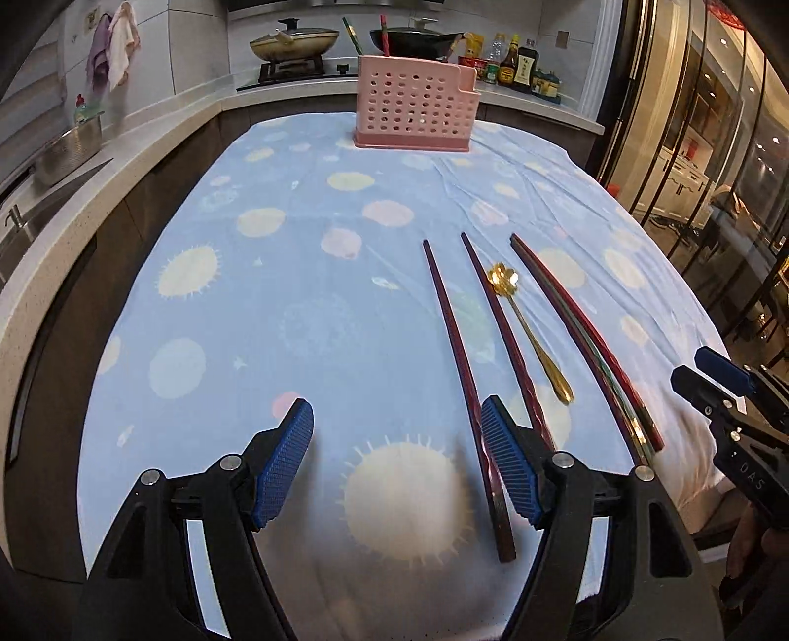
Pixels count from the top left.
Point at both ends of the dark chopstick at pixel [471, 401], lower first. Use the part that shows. [506, 562] and [424, 240]
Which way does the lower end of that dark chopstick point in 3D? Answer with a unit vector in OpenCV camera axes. [0.12, 0.78, -0.61]
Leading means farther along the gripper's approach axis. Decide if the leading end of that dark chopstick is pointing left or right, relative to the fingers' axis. left
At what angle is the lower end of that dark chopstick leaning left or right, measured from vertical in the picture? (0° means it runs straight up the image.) 14° right
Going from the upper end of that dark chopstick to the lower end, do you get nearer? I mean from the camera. yep
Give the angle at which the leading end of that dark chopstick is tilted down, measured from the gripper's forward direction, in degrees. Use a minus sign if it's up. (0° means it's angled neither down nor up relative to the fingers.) -36
